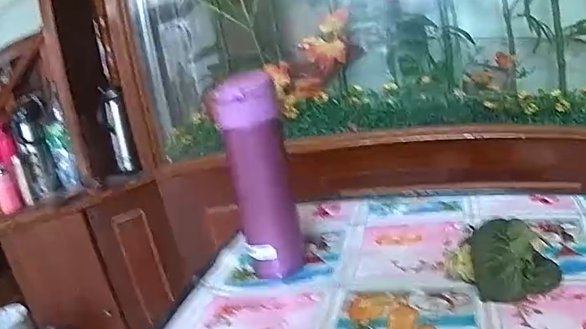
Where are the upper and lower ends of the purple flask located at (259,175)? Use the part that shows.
(238,73) and (283,277)
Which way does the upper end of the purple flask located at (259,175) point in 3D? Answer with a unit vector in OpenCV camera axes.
x=-0.19, y=-0.96, z=-0.21
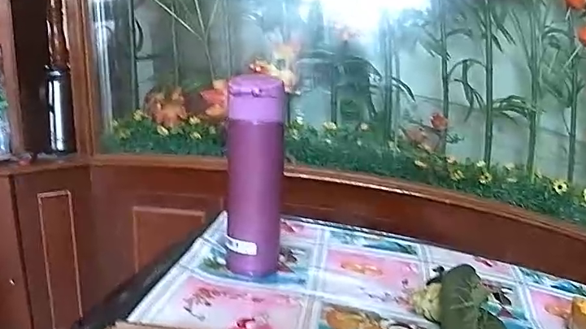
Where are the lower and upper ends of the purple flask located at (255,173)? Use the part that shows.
(250,277) and (254,70)
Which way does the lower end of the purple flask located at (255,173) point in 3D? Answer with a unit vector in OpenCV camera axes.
x=-0.07, y=0.99, z=0.14
